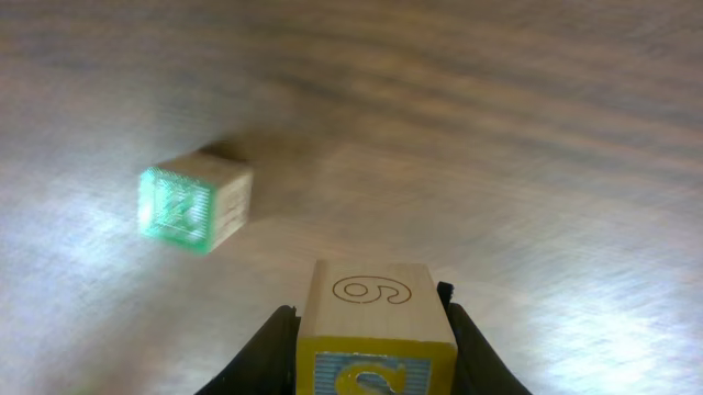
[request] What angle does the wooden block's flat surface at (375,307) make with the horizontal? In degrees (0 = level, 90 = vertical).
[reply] 87°.
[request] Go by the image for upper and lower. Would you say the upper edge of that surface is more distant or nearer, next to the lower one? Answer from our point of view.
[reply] More distant.
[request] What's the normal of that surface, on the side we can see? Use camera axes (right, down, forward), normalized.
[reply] (0.03, -0.96, -0.27)
